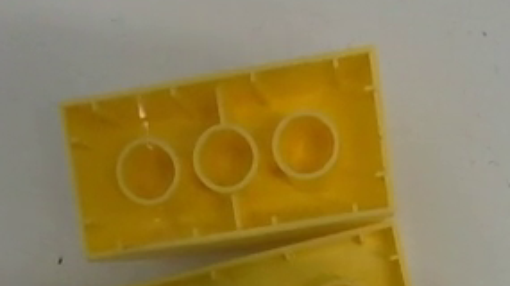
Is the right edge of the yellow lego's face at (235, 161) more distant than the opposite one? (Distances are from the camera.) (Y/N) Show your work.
Normal (right, down, forward): (-0.15, -0.22, -0.96)
Result: N
